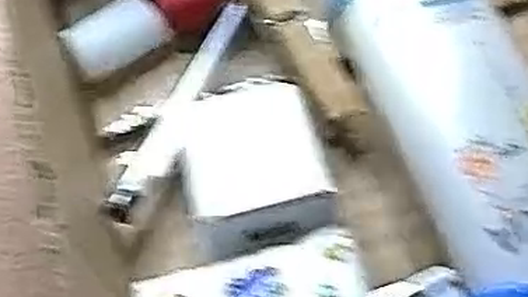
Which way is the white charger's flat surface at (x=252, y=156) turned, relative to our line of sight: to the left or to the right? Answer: Left.
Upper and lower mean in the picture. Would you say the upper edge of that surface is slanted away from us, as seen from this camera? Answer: Yes.
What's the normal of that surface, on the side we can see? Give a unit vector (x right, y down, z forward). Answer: (-0.13, -0.74, -0.66)
